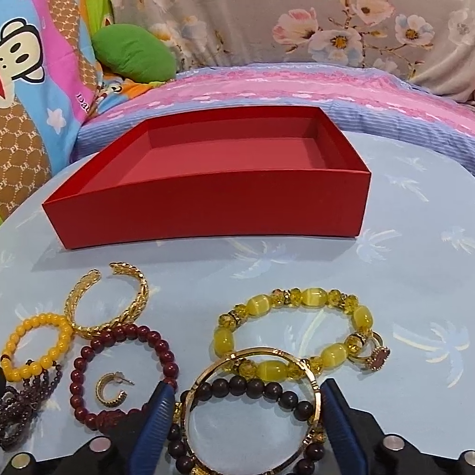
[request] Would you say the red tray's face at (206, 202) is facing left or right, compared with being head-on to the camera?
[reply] left
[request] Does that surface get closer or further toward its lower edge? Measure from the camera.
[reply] further
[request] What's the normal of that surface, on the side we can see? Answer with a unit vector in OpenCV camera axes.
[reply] [-0.09, 0.62, -0.78]
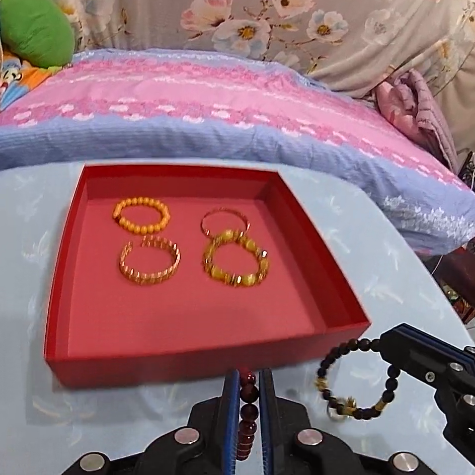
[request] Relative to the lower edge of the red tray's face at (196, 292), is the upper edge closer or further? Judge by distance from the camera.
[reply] further
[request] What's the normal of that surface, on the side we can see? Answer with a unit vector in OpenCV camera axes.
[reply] [0.22, -0.75, -0.63]
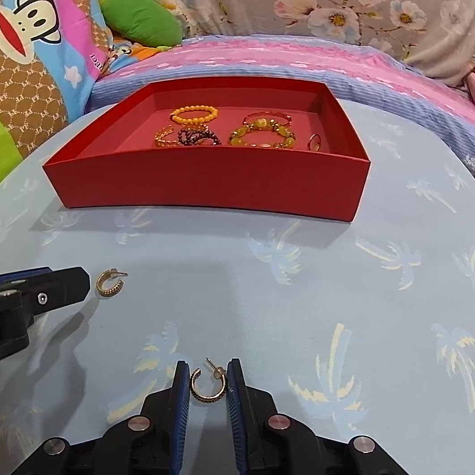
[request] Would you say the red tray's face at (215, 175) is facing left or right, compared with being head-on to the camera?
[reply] left
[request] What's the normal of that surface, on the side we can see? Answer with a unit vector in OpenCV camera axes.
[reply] [-0.15, 0.71, -0.69]
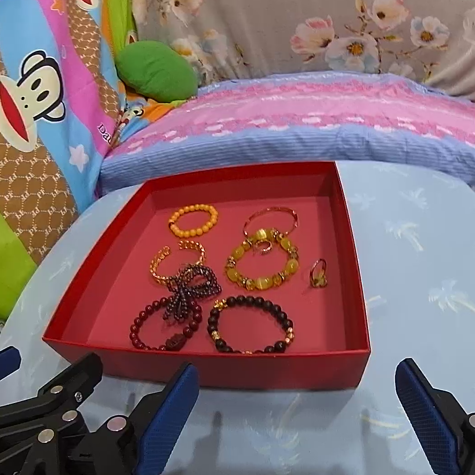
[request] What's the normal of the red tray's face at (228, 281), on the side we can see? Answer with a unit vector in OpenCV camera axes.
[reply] [-0.20, -0.78, -0.59]
